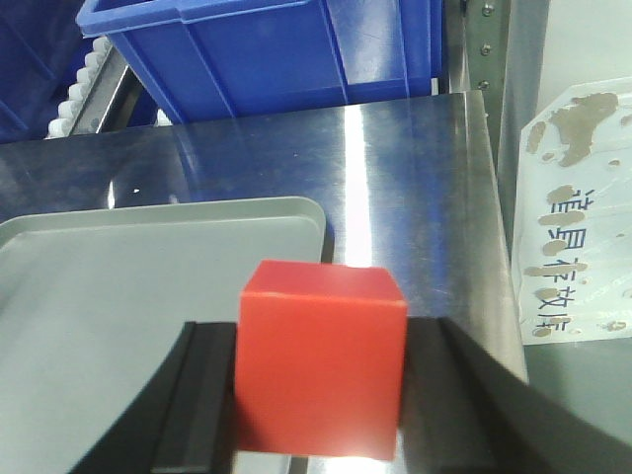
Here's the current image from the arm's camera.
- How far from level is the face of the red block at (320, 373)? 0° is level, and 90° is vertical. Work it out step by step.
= Normal (right, down, forward): x=0.03, y=0.18, z=-0.98
Up: x=-0.24, y=-0.66, z=-0.72
Result: 54°.
